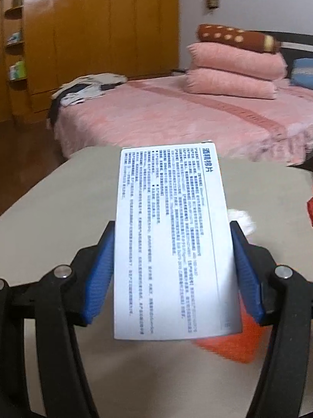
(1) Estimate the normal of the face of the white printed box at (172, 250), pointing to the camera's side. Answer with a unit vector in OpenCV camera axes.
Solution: (-0.11, -0.41, -0.91)
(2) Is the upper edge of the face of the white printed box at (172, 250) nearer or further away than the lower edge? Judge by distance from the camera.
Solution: further away
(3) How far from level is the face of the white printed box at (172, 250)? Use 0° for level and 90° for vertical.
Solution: 29 degrees
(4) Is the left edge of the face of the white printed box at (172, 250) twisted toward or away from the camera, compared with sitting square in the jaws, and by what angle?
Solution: 3 degrees away
